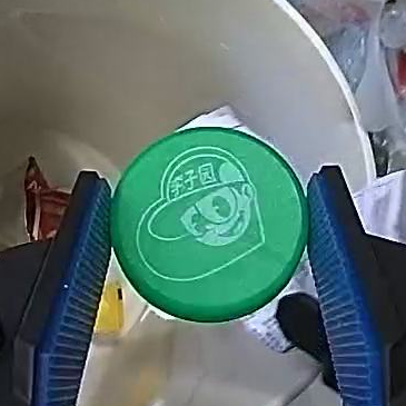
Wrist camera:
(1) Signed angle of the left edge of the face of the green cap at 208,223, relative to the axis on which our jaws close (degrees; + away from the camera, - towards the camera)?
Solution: 4
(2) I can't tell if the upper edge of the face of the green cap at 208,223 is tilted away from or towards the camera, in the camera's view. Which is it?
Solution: Away
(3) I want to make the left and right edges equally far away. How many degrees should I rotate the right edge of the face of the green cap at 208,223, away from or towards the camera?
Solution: Turn it away from the camera by 3°
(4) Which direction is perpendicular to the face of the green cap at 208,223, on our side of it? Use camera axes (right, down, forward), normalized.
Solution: (-0.07, -0.24, -0.97)
